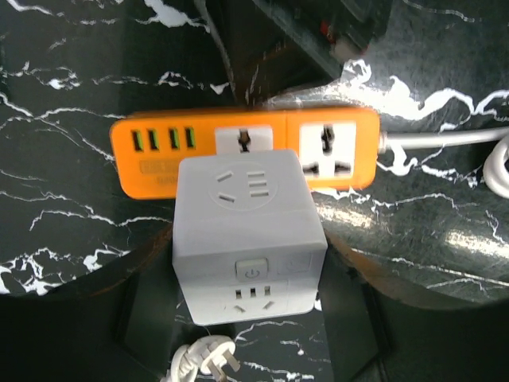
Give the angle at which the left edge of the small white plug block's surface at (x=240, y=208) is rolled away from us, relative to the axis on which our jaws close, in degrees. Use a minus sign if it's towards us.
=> 2
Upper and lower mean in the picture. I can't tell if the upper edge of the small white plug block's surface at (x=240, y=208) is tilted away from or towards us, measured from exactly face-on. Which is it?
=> Away from us
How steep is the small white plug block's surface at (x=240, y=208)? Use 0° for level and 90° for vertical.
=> 66 degrees
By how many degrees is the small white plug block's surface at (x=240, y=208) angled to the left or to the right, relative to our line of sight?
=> 4 degrees to the left
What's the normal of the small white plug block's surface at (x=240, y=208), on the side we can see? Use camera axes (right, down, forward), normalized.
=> (-0.02, -0.71, -0.70)
